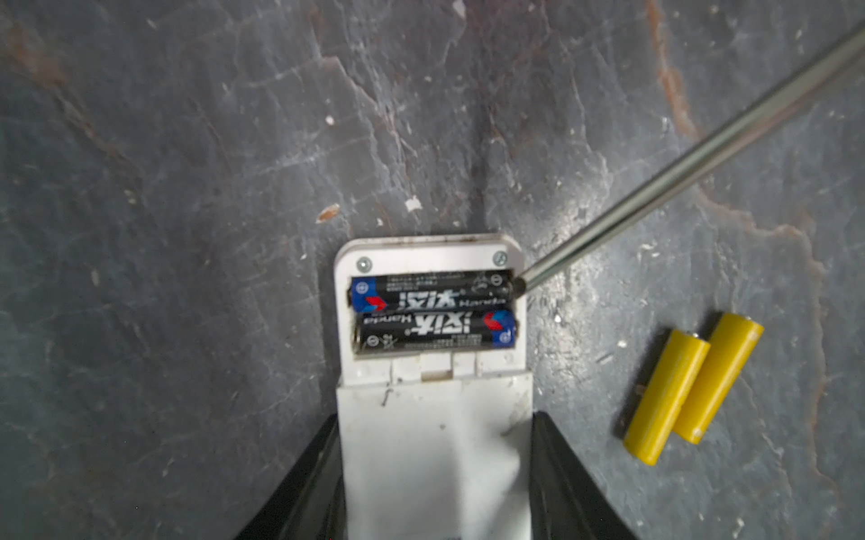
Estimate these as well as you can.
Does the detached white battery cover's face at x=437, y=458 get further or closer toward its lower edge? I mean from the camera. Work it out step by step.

Normal (right, down, forward): x=0.07, y=0.13, z=-0.99
Result: further

